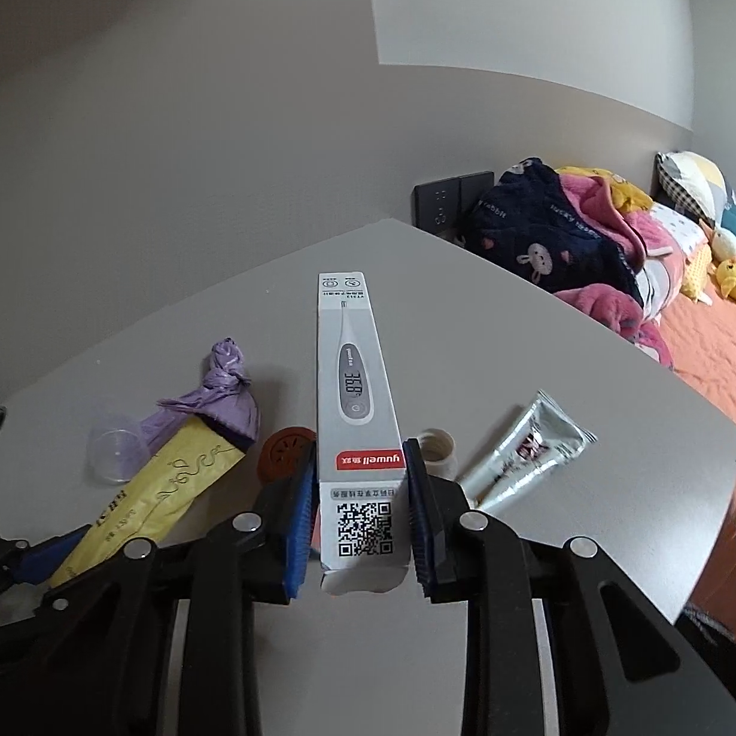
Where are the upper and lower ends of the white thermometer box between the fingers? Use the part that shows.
(x=343, y=272) and (x=374, y=592)
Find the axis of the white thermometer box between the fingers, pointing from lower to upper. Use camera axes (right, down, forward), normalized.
x=-0.09, y=-0.65, z=0.75
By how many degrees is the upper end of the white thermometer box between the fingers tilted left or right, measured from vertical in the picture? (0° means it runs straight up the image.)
Left by 5 deg
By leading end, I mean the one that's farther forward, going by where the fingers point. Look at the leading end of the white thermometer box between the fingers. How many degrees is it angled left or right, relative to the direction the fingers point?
Left by 5 deg
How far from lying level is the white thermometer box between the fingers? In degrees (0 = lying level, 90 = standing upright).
3 deg
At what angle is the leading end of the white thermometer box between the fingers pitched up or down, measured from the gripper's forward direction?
Up by 25 deg
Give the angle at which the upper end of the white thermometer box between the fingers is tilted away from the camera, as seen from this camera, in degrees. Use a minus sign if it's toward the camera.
49
